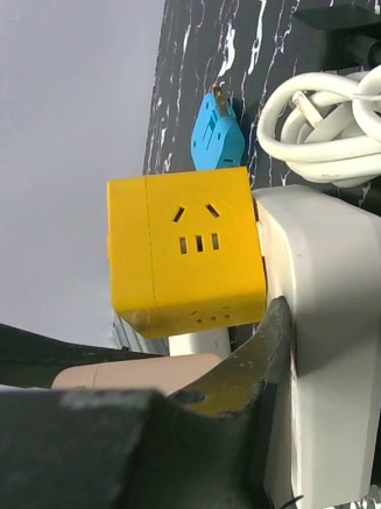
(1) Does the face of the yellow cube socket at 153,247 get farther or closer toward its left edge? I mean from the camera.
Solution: farther
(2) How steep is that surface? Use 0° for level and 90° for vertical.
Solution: 65 degrees
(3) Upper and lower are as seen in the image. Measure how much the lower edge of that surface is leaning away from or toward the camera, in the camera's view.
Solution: 24 degrees toward the camera
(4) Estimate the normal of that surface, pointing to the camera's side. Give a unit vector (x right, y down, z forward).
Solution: [-0.13, -0.39, -0.91]
